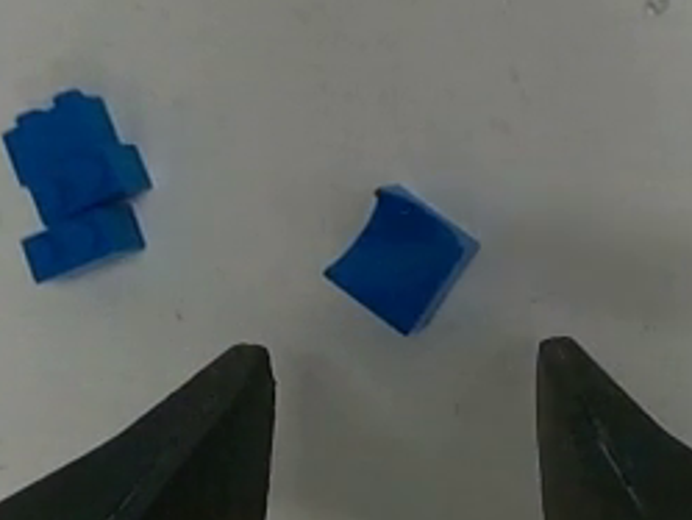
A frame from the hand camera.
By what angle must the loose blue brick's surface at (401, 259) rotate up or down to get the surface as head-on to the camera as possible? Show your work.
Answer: Normal (right, down, forward): (-0.39, -0.05, -0.92)
Result: Turn it 3° down.
